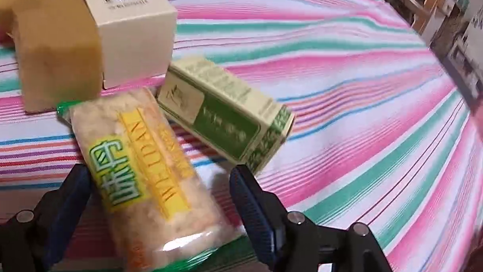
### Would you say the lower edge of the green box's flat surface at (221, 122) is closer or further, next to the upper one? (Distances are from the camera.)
further

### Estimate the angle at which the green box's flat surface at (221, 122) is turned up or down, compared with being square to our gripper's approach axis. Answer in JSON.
{"direction": "down", "degrees": 2}

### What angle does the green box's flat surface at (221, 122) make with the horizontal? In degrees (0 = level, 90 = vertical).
65°

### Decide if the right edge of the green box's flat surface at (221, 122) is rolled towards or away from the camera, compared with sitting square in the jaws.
towards

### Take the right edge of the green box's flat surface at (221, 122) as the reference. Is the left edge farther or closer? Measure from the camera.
farther

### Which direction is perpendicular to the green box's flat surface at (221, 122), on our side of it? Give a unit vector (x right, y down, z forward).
[-0.33, 0.35, -0.88]

